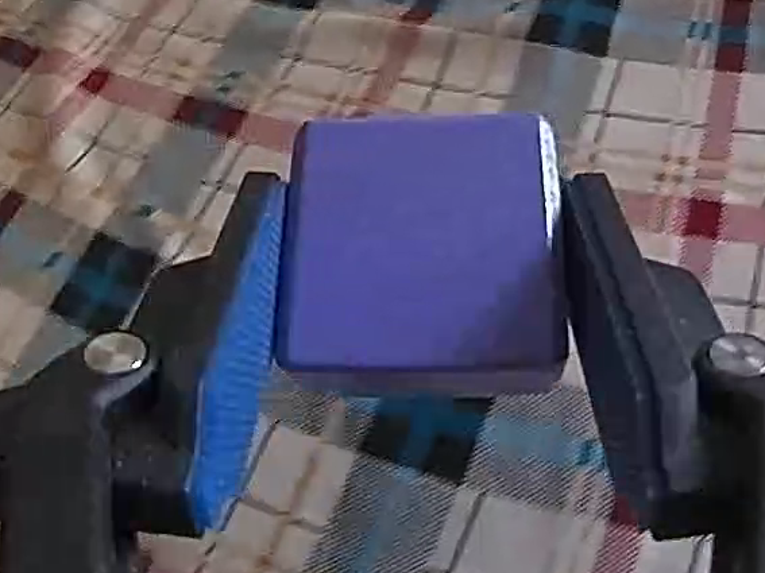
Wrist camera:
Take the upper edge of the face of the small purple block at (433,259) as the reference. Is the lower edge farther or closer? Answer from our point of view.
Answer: closer
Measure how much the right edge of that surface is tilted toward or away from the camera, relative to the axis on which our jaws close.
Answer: 3° toward
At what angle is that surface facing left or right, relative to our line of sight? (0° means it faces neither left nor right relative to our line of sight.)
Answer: 3° left
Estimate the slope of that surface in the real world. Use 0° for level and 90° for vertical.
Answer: 12°
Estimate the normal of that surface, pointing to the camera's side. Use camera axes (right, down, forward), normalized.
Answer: x=-0.10, y=-0.31, z=-0.95
